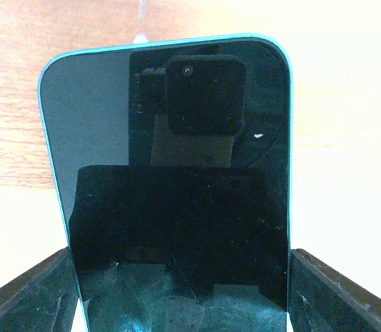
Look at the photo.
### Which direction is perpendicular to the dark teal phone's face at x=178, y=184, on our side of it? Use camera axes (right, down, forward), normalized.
(0.00, 0.22, -0.98)

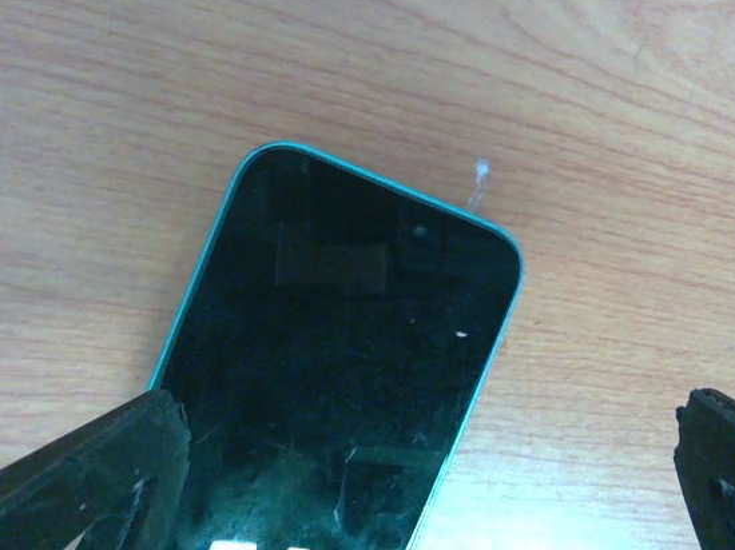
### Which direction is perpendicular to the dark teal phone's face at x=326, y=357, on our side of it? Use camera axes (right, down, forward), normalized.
(0.09, 0.16, -0.98)

